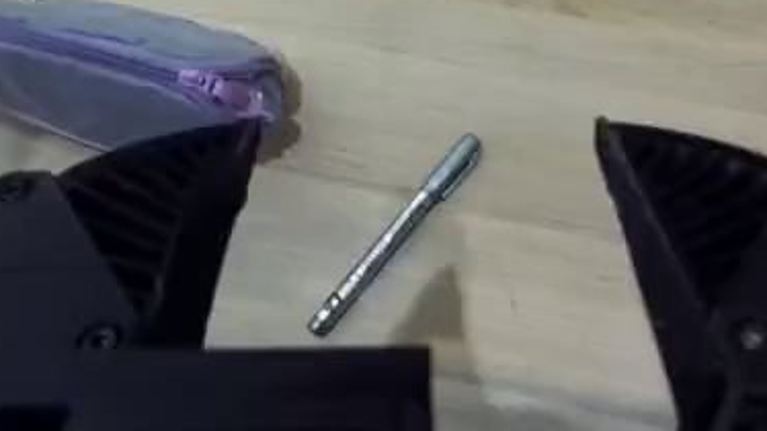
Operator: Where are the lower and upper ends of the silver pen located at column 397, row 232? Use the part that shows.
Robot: column 312, row 331 and column 478, row 139
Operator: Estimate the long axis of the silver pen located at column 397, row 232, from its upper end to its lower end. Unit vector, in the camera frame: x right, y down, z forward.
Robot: x=-0.66, y=0.75, z=-0.08
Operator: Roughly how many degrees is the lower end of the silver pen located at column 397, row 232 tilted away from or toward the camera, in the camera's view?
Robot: toward by 5 degrees
